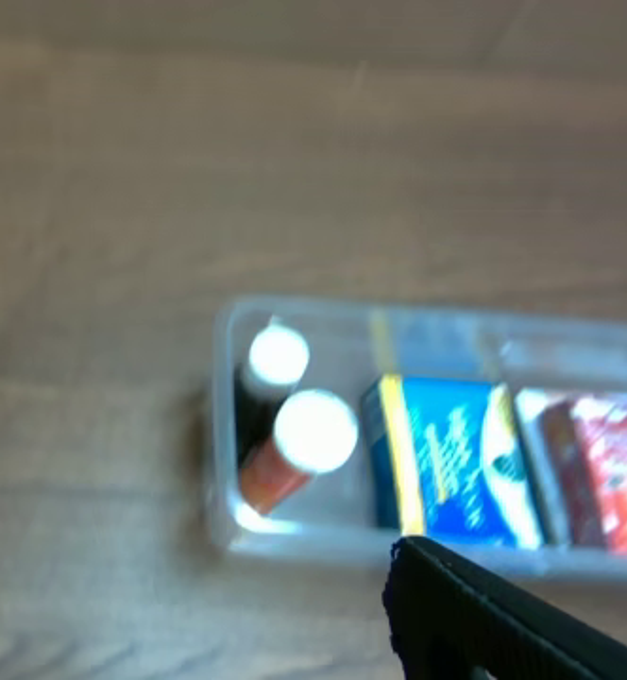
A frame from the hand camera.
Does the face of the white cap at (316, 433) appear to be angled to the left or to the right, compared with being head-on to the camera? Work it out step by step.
Normal (right, down, forward): x=0.25, y=-0.48, z=-0.84
Result: Right.
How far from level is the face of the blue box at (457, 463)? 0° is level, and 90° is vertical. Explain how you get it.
Normal (right, down, forward): x=0.28, y=-0.49, z=-0.83
Up: x=0.33, y=-0.49, z=-0.81
Result: 3 degrees.
